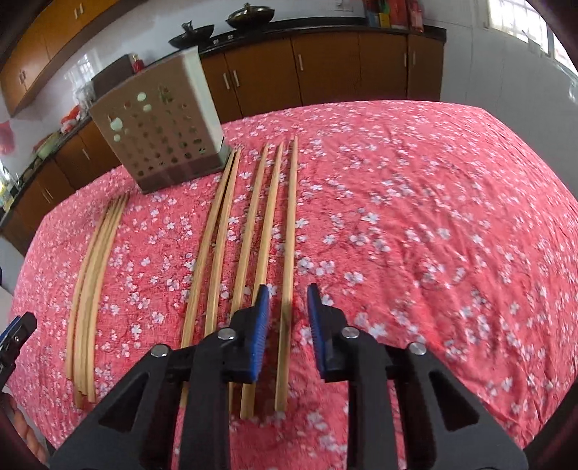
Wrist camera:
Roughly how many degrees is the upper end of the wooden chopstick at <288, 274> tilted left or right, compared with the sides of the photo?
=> right by 3 degrees
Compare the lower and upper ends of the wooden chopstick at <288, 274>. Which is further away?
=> the upper end
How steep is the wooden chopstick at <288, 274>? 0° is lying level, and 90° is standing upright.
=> 1 degree
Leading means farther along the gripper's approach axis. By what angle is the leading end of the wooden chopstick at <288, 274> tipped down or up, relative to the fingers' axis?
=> up by 39 degrees
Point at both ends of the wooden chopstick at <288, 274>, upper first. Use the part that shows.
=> <295, 135> and <280, 411>
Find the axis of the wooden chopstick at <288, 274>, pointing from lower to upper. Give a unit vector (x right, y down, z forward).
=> [0.05, -0.80, 0.60]
